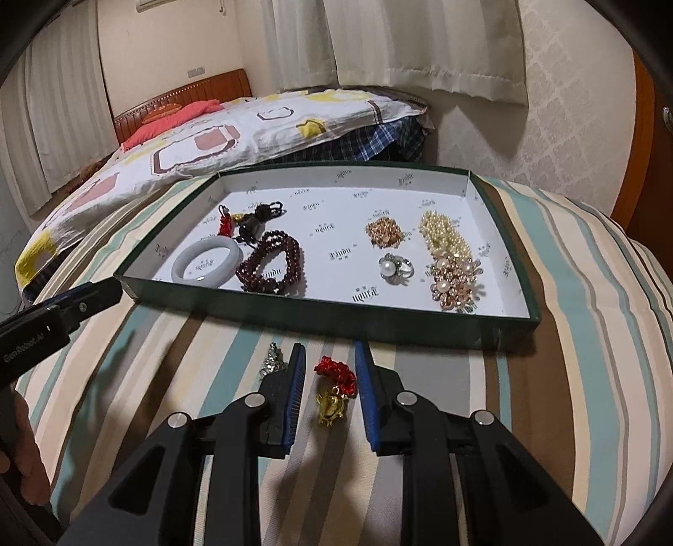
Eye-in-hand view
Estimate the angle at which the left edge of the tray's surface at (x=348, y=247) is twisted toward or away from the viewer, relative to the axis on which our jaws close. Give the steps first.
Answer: Normal (right, down, forward): [-0.08, -0.72, -0.69]
Line between the fingertips: [1.00, 0.00, 0.03]
Result: 6° away
